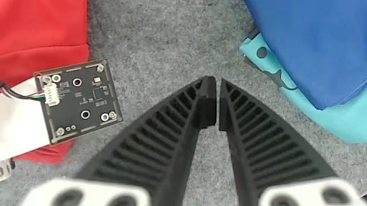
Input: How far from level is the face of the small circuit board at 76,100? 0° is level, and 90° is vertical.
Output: 25 degrees.
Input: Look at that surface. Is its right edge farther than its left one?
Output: Yep.
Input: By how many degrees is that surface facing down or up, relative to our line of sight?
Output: 8 degrees up.
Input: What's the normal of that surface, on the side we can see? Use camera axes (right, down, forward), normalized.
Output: [0.46, -0.14, -0.88]
